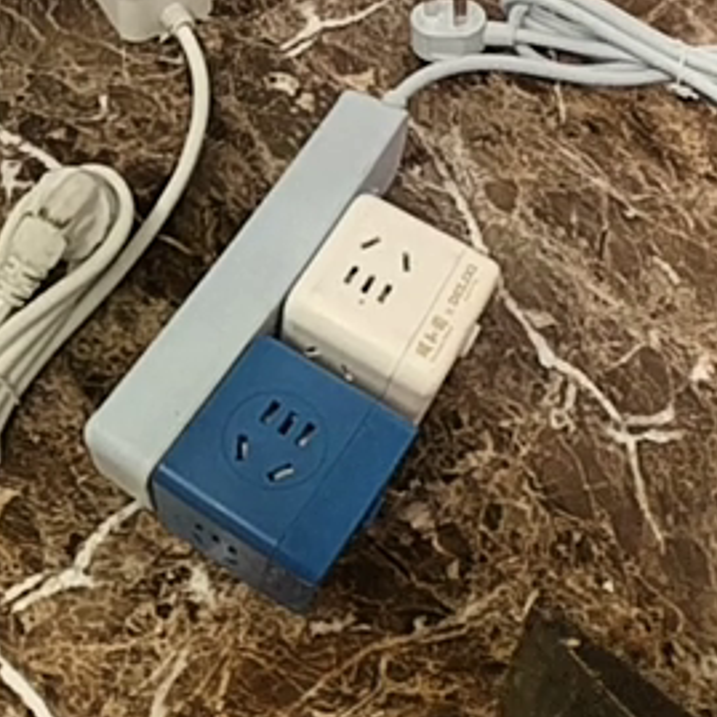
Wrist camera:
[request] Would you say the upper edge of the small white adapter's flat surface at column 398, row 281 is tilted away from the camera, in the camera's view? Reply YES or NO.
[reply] YES
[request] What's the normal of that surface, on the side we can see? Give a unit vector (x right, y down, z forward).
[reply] [0.12, -0.43, -0.90]
